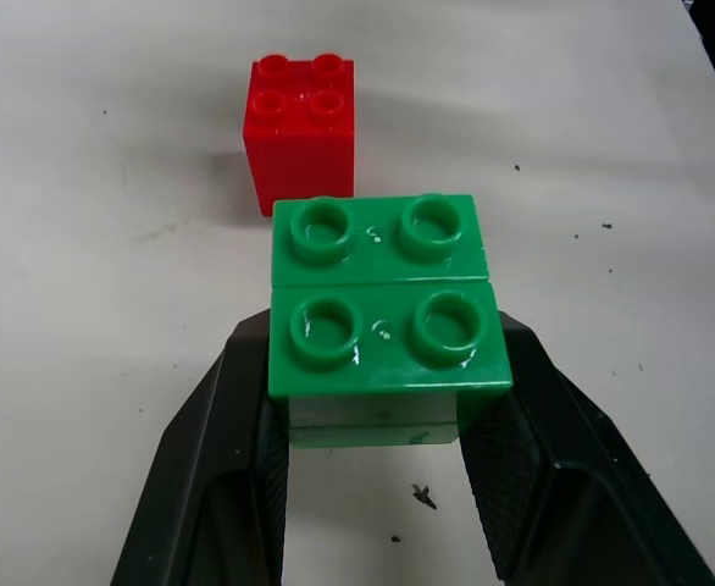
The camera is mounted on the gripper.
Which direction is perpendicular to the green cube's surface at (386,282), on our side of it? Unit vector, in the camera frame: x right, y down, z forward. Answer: [0.03, -0.49, -0.87]
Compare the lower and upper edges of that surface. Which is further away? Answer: the upper edge
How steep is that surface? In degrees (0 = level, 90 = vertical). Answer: 0°
